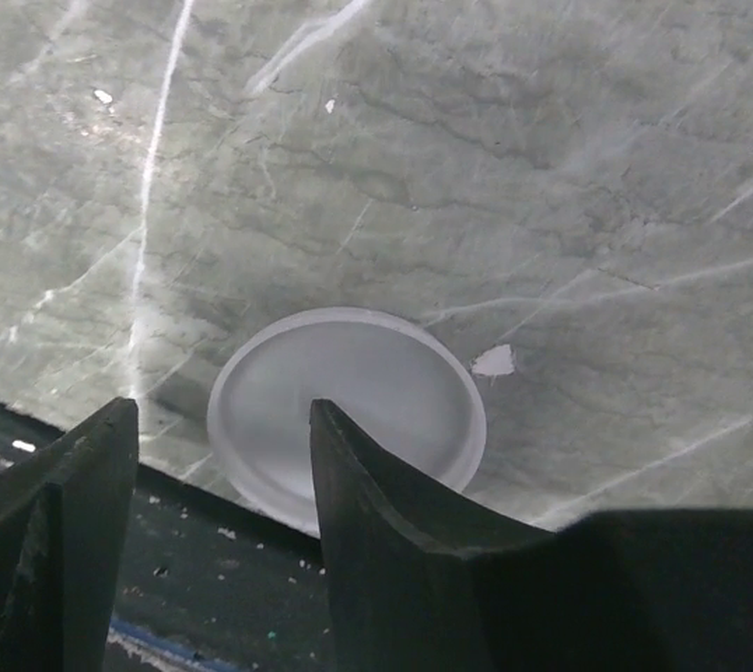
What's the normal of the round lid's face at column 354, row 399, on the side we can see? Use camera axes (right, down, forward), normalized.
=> x=0.03, y=0.48, z=-0.88
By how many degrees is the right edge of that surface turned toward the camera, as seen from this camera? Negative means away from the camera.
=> 0
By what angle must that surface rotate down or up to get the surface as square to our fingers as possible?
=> Turn it 21 deg down.
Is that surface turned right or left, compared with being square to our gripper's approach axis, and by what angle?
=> 9 deg left.
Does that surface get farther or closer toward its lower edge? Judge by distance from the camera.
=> Farther.
